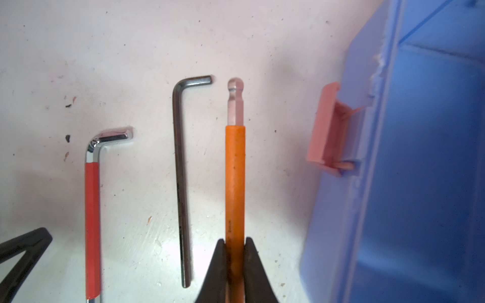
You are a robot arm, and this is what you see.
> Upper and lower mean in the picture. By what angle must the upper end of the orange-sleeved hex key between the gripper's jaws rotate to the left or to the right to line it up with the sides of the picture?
0°.
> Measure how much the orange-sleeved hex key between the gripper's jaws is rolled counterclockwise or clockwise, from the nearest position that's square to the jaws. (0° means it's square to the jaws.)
0°.
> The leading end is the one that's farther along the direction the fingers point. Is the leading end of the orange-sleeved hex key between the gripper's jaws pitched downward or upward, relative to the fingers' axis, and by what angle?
Upward by 59°.
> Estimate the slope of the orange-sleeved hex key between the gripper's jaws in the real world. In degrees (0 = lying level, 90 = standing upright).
3°.
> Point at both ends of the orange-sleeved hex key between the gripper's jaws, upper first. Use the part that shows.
[235, 78] and [235, 302]
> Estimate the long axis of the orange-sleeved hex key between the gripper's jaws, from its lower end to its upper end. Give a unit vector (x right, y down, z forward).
x=0.00, y=-1.00, z=0.08
